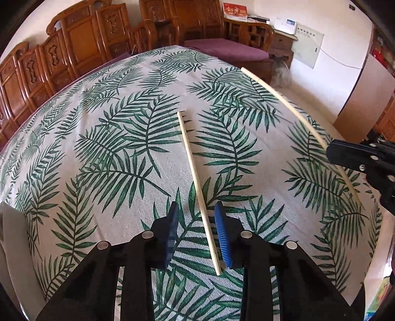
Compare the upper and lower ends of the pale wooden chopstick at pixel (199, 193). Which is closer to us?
Lower
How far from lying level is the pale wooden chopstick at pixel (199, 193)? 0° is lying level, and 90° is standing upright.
1 degree
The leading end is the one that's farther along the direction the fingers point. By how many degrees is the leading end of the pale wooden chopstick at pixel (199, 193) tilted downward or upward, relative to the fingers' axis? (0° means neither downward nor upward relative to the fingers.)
Up by 44 degrees
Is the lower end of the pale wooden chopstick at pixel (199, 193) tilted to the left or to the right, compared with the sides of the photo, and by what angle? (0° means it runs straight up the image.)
Right by 14 degrees
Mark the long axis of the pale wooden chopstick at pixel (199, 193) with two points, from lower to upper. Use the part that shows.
(219, 275) and (179, 111)
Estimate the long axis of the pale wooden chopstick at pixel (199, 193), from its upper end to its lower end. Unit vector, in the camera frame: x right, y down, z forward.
[0.22, 0.81, -0.54]
